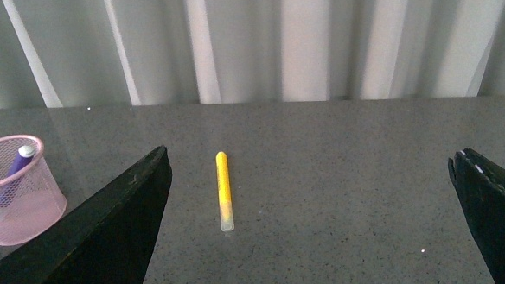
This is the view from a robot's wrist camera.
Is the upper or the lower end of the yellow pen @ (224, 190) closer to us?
lower
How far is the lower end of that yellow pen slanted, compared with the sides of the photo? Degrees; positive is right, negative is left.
5
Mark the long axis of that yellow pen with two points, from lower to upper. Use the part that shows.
(227, 231) and (221, 151)
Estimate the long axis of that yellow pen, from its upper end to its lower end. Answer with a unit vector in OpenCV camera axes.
(0.13, 0.67, -0.73)
